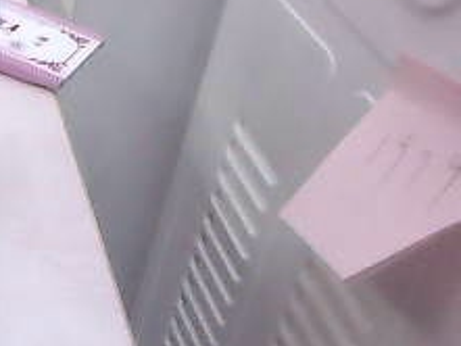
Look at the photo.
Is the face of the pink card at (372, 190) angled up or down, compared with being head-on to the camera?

up

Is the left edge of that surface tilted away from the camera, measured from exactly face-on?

yes

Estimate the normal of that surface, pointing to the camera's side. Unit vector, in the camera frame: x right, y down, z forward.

x=-0.66, y=-0.41, z=-0.64

